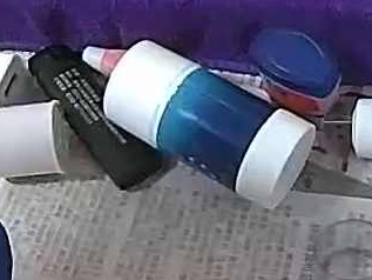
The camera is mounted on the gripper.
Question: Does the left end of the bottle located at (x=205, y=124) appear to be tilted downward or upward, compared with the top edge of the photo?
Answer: Up.

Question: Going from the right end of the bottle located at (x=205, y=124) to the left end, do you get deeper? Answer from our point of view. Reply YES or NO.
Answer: YES

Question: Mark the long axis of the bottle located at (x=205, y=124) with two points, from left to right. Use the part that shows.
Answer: (x=112, y=71) and (x=299, y=175)

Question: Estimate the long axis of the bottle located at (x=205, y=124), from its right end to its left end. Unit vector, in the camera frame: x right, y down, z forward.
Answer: [-0.82, -0.47, 0.32]

